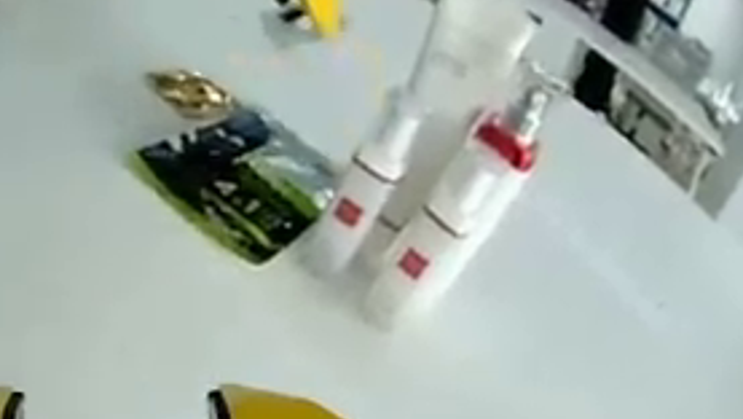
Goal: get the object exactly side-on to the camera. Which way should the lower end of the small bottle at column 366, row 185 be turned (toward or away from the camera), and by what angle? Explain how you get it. Ends: lower column 315, row 272; upper column 412, row 96
Axis, upper to lower (right, down, forward): x=-0.46, y=0.77, z=0.43
Result: Turn it toward the camera by 25°
